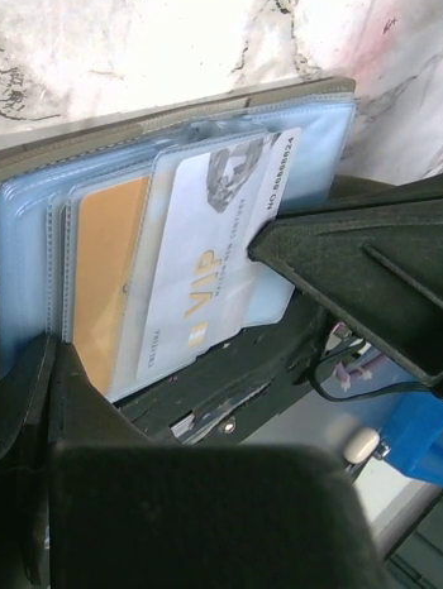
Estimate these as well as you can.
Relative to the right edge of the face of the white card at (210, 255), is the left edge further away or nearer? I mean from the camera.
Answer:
nearer
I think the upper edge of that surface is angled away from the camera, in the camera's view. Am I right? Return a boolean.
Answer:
false
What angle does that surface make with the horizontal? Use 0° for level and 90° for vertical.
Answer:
2 degrees
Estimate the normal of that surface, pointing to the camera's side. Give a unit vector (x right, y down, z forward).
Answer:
(0.71, 0.53, -0.46)
